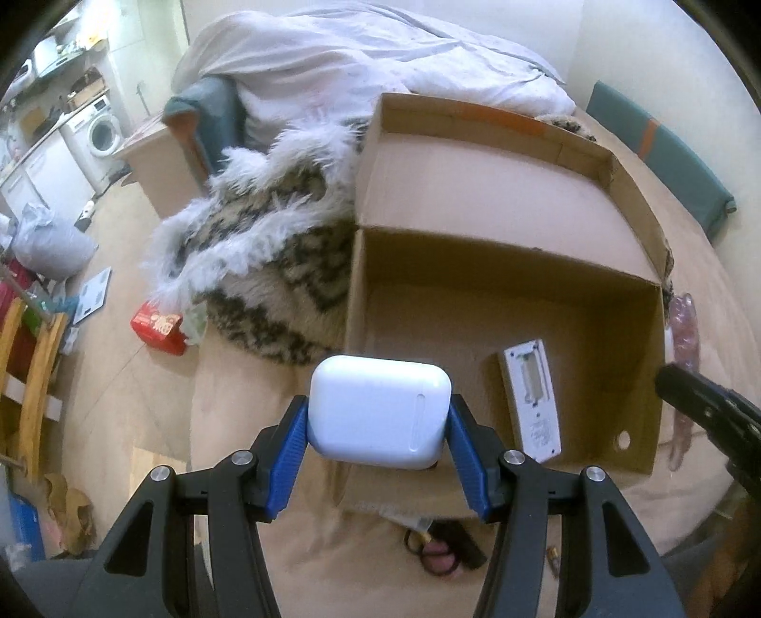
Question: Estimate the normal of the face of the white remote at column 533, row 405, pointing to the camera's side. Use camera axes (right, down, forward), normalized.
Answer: x=0.02, y=-0.24, z=-0.97

